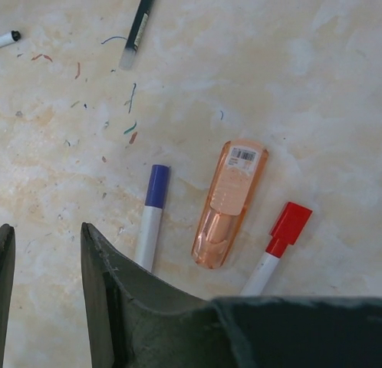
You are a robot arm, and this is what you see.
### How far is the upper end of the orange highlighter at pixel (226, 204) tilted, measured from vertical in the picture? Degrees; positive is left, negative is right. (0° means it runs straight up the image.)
-19

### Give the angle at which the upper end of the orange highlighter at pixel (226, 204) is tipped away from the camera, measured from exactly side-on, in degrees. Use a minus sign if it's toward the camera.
1

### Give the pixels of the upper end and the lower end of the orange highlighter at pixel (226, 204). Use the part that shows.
(248, 140) and (204, 266)

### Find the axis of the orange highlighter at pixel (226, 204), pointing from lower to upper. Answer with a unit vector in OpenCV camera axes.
[0.30, -0.95, 0.05]

